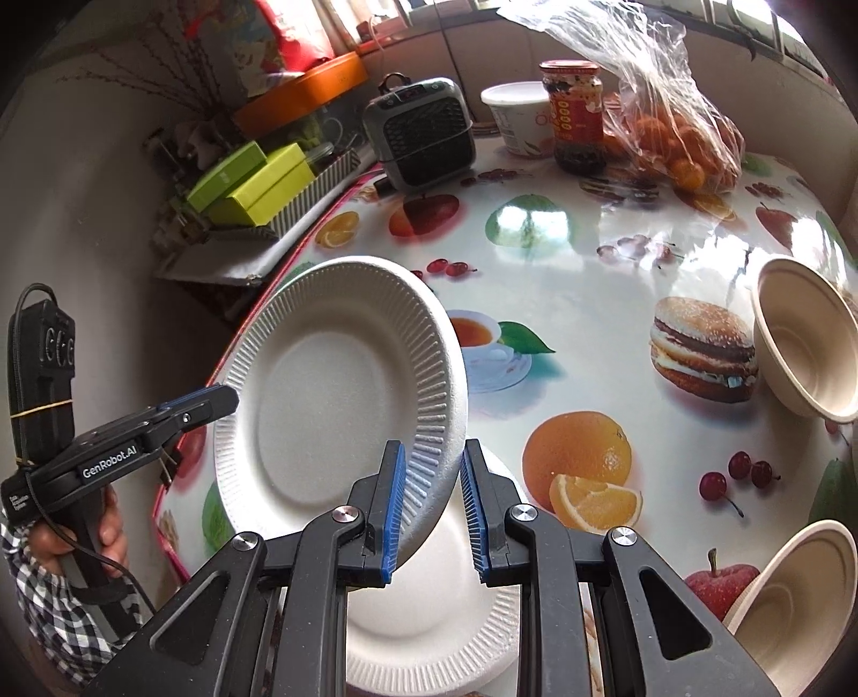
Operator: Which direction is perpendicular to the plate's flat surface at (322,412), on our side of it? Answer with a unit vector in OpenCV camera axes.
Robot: x=-0.43, y=-0.35, z=-0.83
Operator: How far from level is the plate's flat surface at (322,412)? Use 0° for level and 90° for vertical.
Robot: 13°.
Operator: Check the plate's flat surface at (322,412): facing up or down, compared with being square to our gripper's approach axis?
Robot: Up.
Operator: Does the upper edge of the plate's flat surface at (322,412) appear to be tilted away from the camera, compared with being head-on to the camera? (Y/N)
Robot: Y
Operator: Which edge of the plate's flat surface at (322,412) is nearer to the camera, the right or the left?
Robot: Right.
